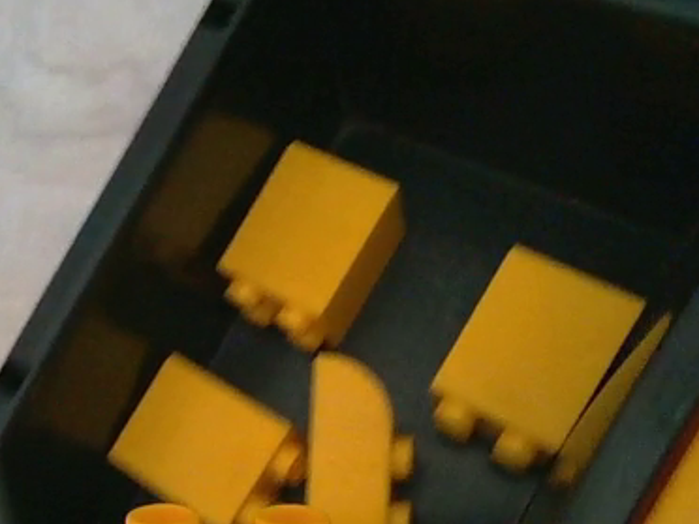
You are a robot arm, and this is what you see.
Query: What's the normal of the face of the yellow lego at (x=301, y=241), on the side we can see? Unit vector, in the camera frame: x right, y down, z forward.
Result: (-0.12, -0.34, -0.93)
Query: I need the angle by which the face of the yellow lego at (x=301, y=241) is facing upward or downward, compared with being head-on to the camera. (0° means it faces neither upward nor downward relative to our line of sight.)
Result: Up by 22°.
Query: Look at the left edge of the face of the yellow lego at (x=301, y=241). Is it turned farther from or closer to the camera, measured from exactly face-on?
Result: Farther.
